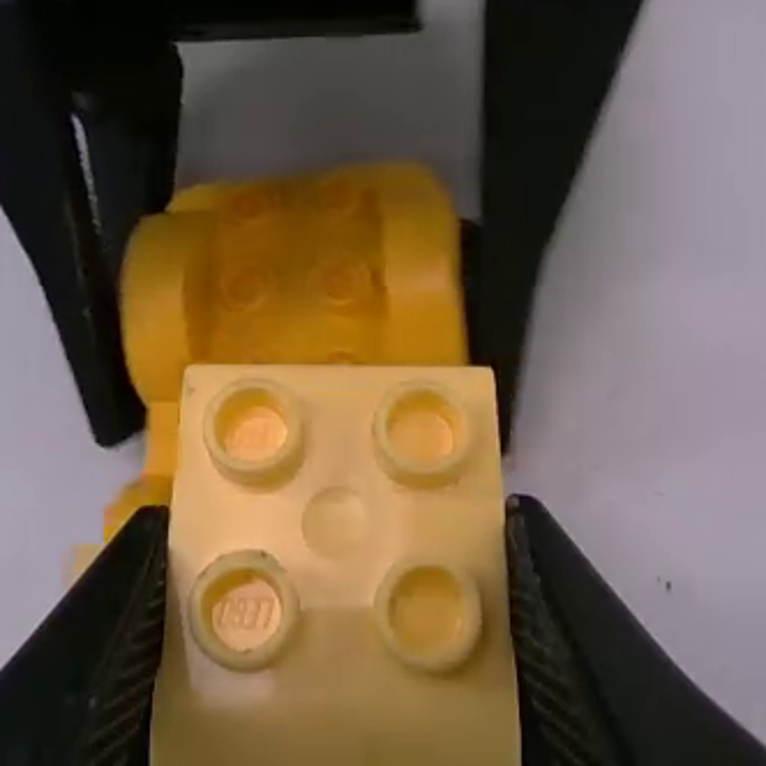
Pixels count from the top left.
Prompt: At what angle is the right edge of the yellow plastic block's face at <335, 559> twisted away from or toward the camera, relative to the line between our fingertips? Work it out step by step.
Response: Normal (right, down, forward): [0.03, -0.31, -0.95]
Line between the fingertips: [1.00, -0.01, 0.05]
Result: 1° toward.

